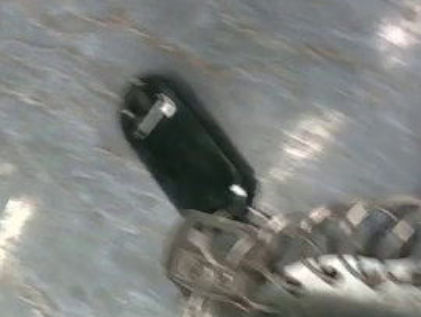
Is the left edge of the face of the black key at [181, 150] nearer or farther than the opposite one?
farther

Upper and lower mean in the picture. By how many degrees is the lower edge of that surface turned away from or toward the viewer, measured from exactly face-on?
0°

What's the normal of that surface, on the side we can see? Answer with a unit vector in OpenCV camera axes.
[-0.50, 0.01, -0.87]

